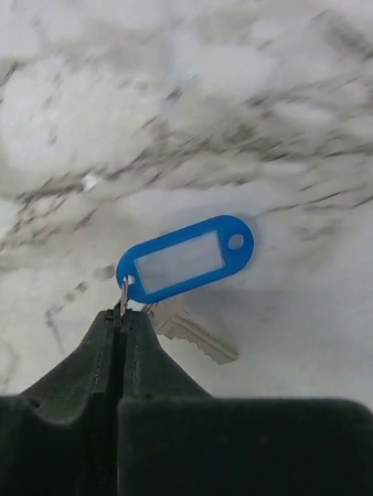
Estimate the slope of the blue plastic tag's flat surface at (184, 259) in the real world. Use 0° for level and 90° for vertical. 18 deg.
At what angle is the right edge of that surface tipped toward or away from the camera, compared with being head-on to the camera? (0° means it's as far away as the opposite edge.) Away by 2 deg.
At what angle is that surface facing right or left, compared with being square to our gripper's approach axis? Left by 4 deg.
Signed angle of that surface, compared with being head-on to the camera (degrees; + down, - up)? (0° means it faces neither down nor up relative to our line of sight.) 5
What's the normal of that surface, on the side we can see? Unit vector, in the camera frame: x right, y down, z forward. [0.04, 0.07, -1.00]
